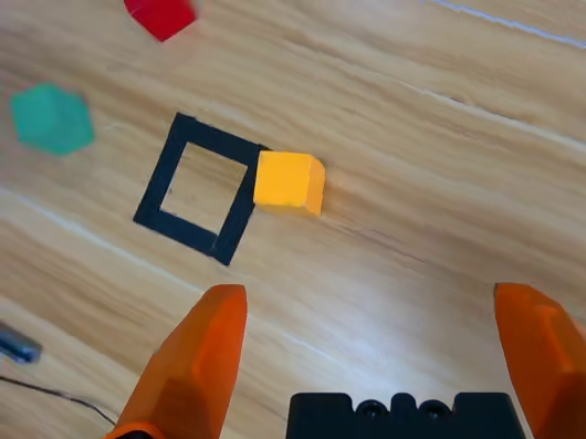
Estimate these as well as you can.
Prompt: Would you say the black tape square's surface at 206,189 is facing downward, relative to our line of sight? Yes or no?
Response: no

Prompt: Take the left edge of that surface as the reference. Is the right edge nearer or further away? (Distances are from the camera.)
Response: nearer

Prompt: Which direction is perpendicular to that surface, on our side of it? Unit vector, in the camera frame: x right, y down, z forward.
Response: [-0.33, -0.15, -0.93]

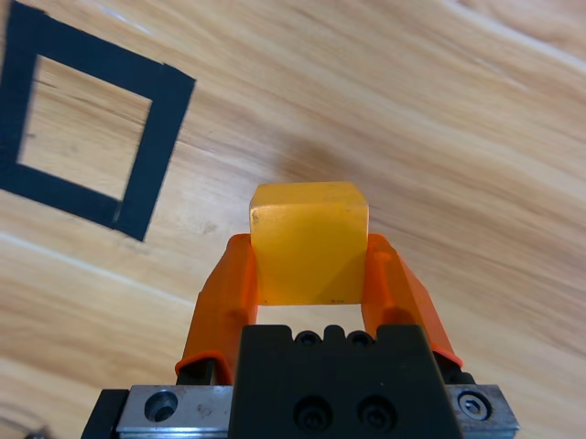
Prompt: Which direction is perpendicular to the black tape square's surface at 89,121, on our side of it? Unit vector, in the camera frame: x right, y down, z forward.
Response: [-0.01, 0.26, -0.96]

